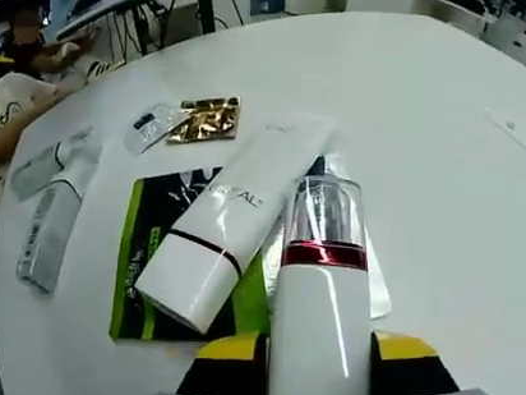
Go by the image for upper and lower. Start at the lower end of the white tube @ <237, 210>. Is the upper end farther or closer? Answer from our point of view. Farther.
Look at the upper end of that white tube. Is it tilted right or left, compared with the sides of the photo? Right.
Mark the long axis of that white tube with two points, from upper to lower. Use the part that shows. <315, 111> and <168, 314>
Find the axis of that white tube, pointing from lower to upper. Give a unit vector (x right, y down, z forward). [0.43, -0.63, 0.65]
